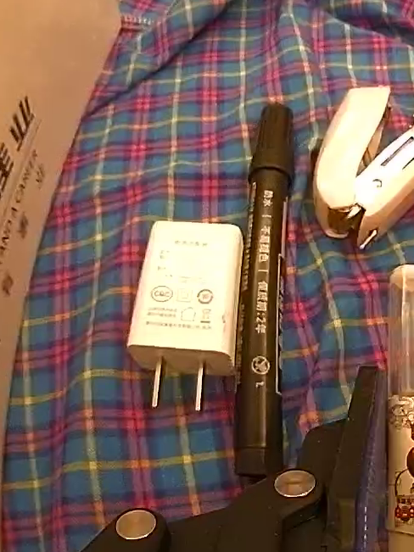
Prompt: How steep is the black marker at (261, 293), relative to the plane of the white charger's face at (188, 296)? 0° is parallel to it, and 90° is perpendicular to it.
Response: 1°

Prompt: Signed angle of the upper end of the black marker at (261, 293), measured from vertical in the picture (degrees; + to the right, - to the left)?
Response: 3

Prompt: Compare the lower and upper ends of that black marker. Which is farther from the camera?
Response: upper

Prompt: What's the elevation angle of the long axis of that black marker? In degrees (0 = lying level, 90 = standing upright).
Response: 1°

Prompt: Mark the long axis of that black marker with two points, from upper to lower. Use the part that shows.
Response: (279, 103) and (258, 483)

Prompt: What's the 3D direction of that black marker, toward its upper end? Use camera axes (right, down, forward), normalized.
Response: x=0.11, y=-0.88, z=0.46

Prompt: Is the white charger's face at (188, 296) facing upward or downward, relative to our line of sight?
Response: up

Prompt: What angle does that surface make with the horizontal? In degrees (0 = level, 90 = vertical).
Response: 3°

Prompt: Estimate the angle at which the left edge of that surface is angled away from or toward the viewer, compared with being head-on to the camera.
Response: 9° away

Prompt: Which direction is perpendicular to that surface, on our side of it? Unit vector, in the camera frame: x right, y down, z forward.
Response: x=-0.10, y=-0.49, z=-0.87

